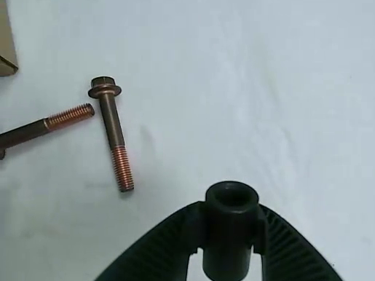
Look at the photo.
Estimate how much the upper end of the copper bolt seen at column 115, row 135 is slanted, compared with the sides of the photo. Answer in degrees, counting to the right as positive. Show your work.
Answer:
Ends: upper column 101, row 76; lower column 128, row 191
Result: -13
